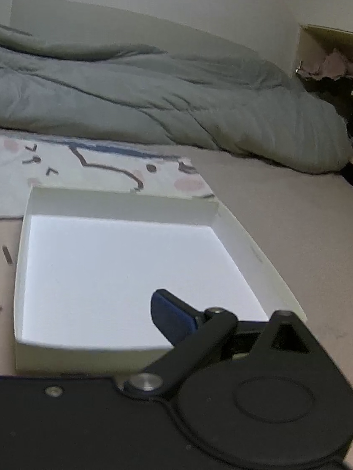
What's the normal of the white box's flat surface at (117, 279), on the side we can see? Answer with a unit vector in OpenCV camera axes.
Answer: x=0.29, y=-0.80, z=-0.52
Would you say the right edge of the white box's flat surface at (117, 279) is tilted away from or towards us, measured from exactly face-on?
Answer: away from us
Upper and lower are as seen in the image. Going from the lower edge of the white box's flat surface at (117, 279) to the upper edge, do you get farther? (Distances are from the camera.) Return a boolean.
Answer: true
